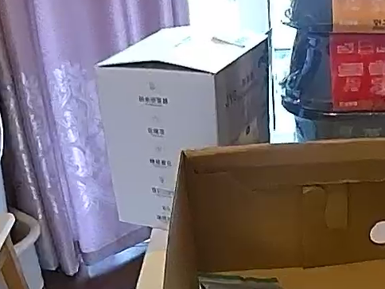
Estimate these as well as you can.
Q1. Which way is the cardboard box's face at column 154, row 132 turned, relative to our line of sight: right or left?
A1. left

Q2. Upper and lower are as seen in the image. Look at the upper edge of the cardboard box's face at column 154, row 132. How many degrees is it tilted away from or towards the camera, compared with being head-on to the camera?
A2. 24° towards the camera

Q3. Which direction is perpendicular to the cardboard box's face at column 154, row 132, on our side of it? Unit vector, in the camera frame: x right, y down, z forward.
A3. [-0.48, 0.36, -0.80]

